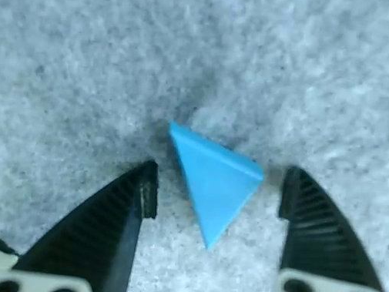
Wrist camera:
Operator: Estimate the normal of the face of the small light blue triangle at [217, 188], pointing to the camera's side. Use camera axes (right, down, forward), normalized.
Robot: x=0.06, y=0.46, z=-0.89
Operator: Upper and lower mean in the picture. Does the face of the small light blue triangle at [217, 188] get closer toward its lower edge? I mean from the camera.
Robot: No
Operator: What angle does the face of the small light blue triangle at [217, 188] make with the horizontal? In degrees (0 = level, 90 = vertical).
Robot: 2°
